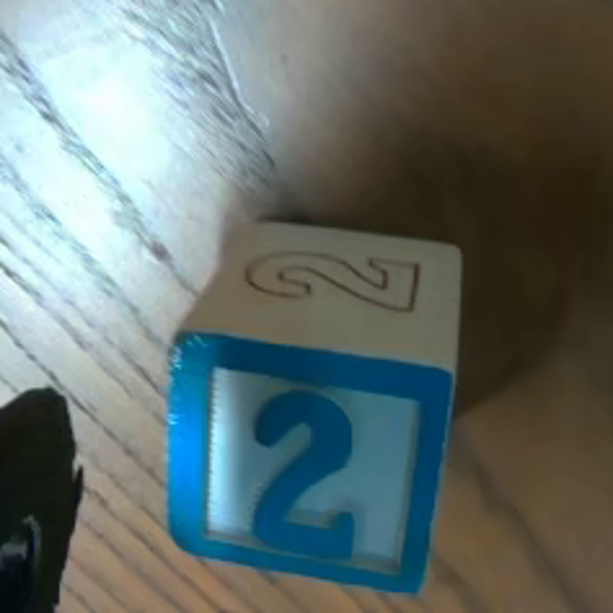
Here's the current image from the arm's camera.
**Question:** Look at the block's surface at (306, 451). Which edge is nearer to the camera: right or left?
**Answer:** right

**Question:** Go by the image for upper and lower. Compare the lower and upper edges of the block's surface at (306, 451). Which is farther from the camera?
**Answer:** lower

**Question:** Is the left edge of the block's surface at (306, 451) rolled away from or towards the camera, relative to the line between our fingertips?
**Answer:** away

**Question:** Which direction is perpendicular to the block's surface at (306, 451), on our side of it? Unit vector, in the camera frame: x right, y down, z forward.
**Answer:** x=-0.19, y=0.48, z=-0.86

